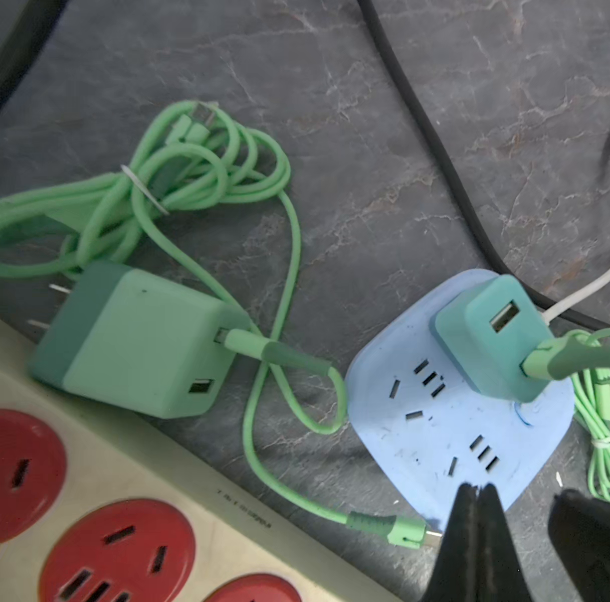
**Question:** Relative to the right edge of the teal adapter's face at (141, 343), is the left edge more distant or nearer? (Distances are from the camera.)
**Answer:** More distant

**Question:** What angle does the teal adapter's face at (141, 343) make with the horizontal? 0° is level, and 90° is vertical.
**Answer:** 10°

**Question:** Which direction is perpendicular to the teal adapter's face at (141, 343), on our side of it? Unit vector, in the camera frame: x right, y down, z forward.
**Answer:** [-0.23, -0.18, -0.96]

